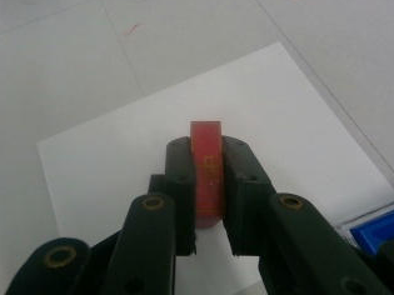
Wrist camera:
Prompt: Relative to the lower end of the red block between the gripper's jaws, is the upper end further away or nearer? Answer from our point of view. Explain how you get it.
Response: Ends: upper (x=207, y=121); lower (x=211, y=228)
Axis, lower to upper (right, down, forward): [-0.02, -0.91, 0.42]
Result: further away

